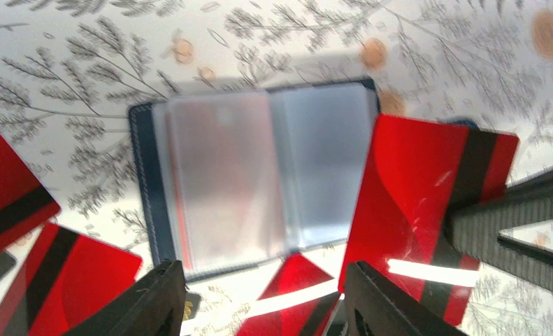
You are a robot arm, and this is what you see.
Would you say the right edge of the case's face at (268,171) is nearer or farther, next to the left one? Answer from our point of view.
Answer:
Farther
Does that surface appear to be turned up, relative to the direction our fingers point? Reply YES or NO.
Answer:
YES
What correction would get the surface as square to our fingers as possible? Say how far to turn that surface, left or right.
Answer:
Turn it 19 degrees left
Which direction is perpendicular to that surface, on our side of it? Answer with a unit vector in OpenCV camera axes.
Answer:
(0.33, -0.01, -0.94)
